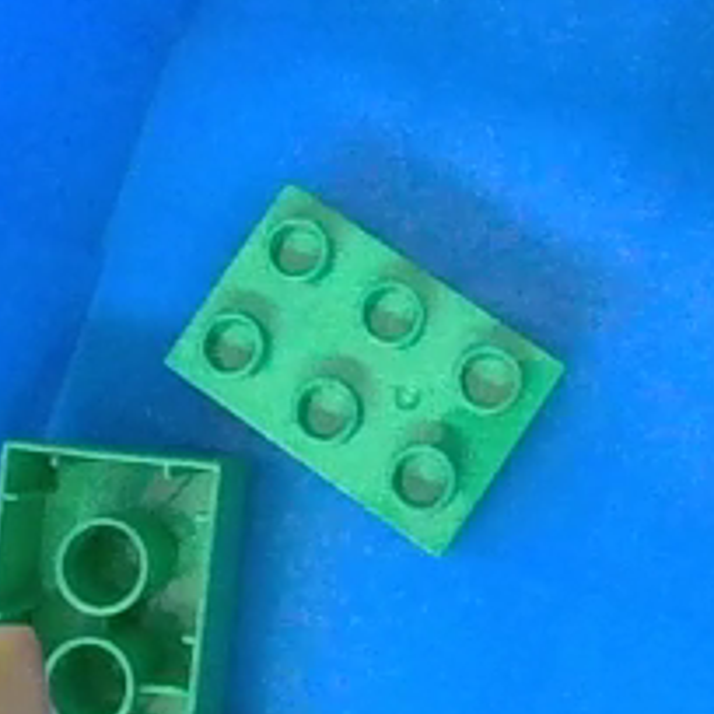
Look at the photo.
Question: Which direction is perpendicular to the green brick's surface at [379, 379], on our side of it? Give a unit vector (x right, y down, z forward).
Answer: x=-0.09, y=-0.03, z=-1.00

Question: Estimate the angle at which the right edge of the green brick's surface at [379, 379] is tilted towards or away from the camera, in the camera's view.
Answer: towards by 4°

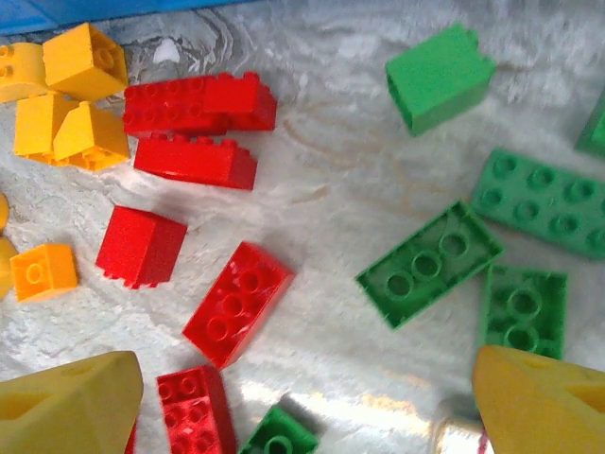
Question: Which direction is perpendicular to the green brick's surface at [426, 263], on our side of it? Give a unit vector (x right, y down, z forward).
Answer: x=-0.31, y=-0.10, z=-0.95

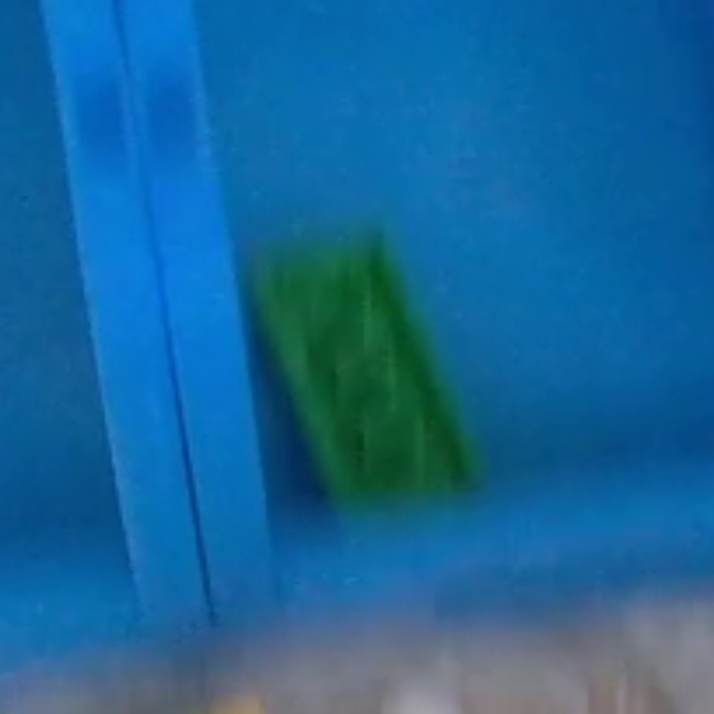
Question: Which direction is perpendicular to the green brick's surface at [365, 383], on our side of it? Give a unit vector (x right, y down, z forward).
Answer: x=0.08, y=-0.44, z=-0.89

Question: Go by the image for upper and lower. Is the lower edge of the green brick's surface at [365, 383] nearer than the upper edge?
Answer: yes

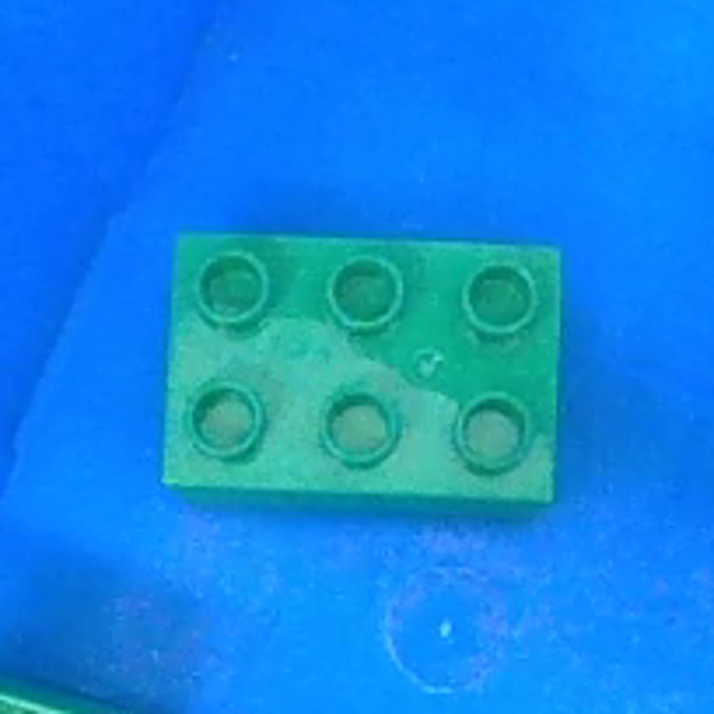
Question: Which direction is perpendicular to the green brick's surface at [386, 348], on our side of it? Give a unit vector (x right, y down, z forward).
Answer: x=-0.04, y=-0.19, z=-0.98

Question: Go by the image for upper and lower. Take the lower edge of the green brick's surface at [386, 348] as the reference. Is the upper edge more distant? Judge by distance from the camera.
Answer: yes

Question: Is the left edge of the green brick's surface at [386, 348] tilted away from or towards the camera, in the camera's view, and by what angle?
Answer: away by 1°

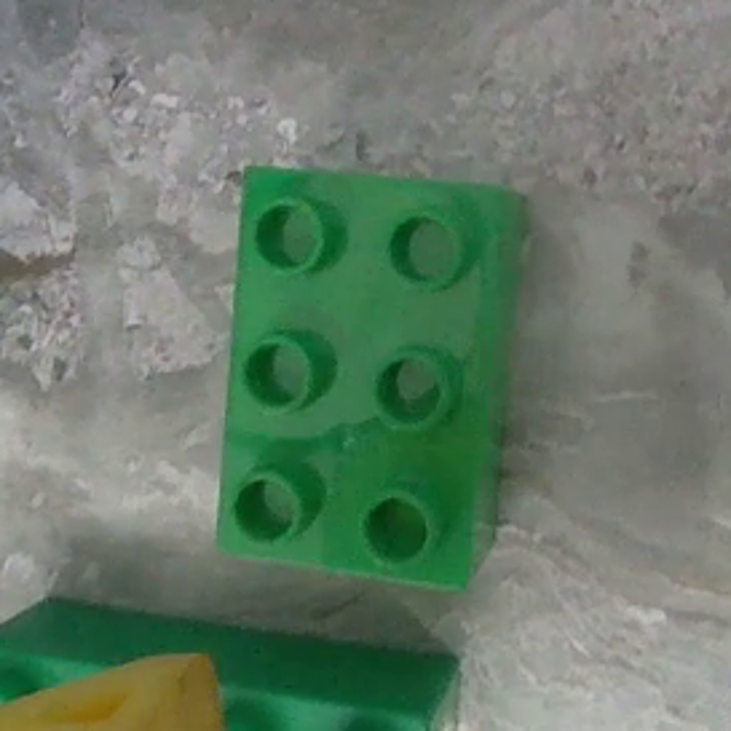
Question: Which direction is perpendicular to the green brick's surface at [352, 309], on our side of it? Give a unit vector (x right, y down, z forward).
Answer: x=-0.30, y=0.12, z=-0.95

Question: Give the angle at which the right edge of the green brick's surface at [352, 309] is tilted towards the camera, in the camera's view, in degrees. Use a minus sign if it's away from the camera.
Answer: 18

